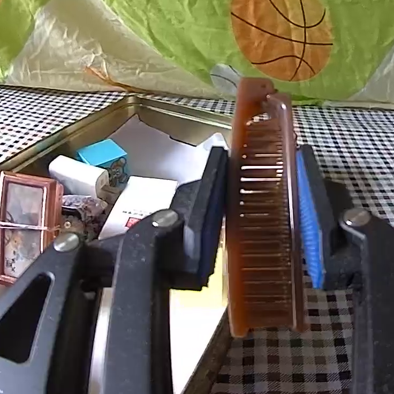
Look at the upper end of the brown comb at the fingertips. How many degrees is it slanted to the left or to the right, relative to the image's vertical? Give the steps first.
Ends: upper column 264, row 77; lower column 260, row 337
Result: Right by 1 degree.
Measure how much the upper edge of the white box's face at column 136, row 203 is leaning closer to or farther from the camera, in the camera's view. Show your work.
Normal (right, down, forward): [-0.02, -0.79, -0.61]
Result: Farther by 52 degrees.
